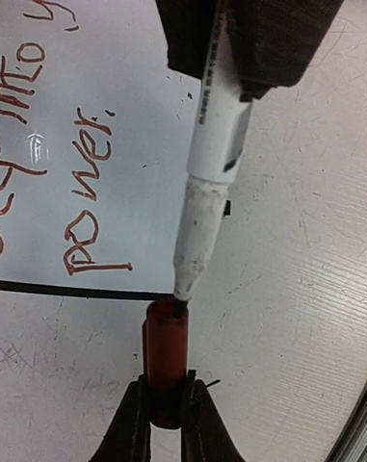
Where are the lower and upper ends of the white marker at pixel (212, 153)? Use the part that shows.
(188, 302) and (231, 3)
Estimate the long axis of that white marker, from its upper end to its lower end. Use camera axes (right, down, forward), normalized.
[-0.12, 0.90, 0.43]
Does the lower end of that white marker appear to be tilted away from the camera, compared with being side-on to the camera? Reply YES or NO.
YES
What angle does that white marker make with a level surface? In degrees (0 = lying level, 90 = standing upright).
34°
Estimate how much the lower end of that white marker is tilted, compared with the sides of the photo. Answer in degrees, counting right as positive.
-8
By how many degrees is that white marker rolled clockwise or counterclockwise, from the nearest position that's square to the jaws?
clockwise by 6°
